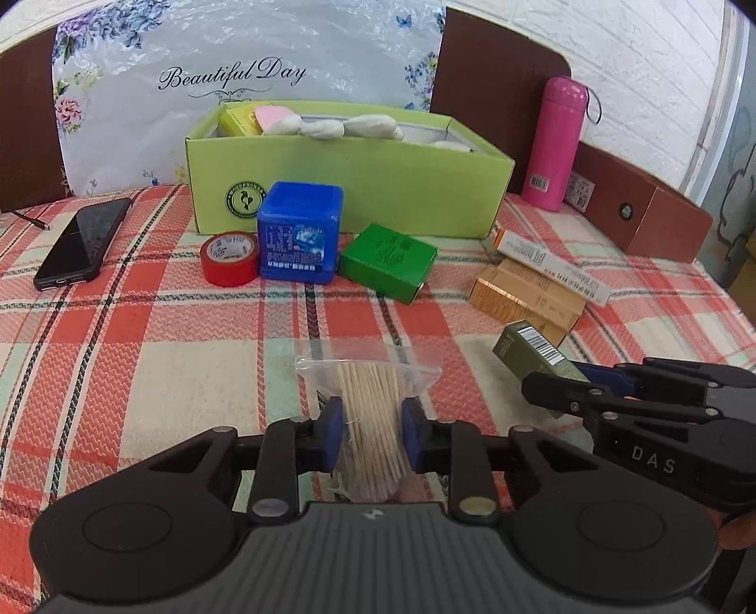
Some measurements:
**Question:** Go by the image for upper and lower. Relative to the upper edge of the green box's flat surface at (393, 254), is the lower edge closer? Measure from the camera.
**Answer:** yes

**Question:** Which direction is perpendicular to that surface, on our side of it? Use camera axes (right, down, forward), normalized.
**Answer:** x=0.19, y=-0.71, z=-0.68

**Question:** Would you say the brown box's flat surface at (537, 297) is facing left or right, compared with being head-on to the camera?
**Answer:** right

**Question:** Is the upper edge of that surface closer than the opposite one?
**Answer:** no

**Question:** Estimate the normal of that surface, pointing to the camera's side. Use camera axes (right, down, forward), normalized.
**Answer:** x=0.16, y=-0.74, z=-0.65

